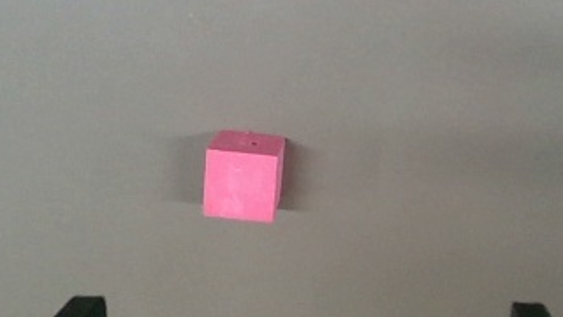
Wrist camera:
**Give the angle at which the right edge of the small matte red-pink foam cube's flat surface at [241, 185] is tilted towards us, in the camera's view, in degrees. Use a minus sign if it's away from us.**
9

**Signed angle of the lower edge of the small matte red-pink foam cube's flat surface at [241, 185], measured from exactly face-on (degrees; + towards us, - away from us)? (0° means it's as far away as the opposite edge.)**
-21

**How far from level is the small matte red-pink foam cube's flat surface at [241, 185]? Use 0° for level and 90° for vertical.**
2°.

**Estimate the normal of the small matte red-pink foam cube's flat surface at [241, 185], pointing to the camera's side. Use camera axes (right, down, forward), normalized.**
(-0.10, 0.32, -0.94)

